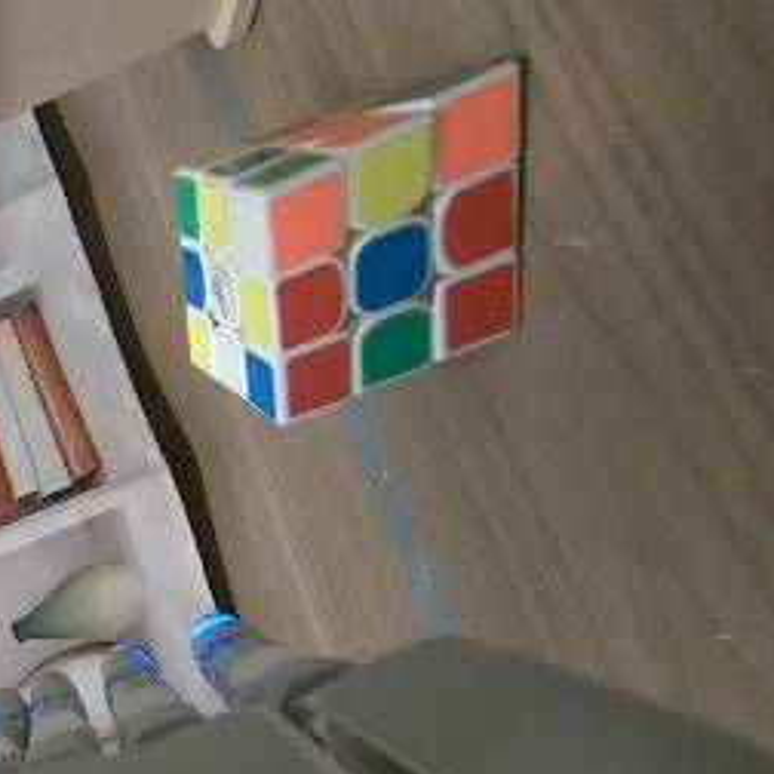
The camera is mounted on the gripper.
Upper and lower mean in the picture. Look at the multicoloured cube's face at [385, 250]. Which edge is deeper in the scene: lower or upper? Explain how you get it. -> Normal (right, down, forward): x=0.55, y=0.28, z=-0.78
Result: The lower edge
